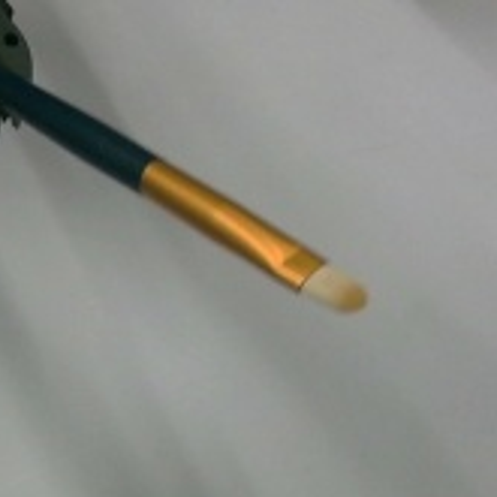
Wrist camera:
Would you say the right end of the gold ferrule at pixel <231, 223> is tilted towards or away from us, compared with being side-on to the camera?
Towards us
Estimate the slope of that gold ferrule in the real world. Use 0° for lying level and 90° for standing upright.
6°
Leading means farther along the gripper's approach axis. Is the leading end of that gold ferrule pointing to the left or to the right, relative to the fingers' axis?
To the left
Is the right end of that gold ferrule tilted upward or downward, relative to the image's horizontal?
Downward
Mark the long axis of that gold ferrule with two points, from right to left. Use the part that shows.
<316, 275> and <145, 172>
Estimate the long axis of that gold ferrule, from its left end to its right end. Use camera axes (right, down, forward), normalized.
x=0.77, y=0.47, z=-0.43
